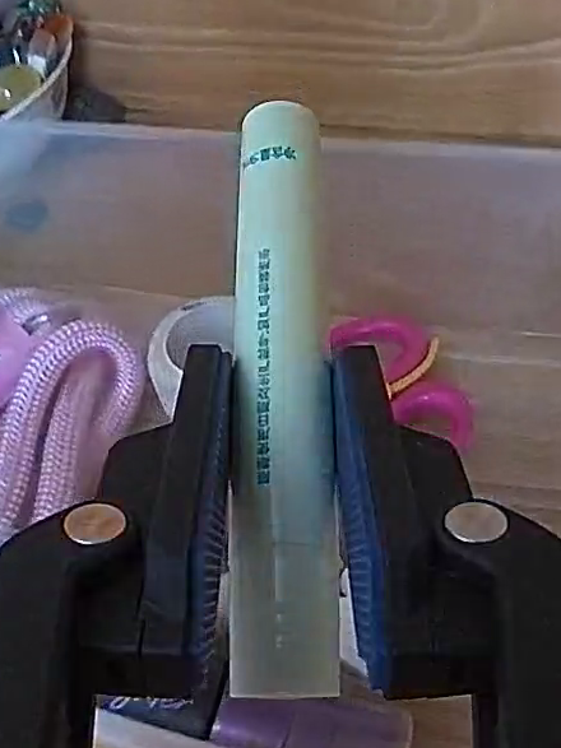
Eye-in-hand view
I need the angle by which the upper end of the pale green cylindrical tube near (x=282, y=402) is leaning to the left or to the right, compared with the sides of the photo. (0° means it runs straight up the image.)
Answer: 1 degree left.
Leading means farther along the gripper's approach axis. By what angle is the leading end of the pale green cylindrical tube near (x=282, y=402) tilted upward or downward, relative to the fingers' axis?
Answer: 39 degrees up.
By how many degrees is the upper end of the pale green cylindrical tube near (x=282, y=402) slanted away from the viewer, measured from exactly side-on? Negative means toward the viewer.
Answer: 24
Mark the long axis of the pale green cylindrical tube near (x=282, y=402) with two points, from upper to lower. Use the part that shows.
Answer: (x=277, y=101) and (x=286, y=700)
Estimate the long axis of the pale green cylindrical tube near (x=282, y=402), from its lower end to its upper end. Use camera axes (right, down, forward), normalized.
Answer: x=-0.01, y=-0.93, z=0.38
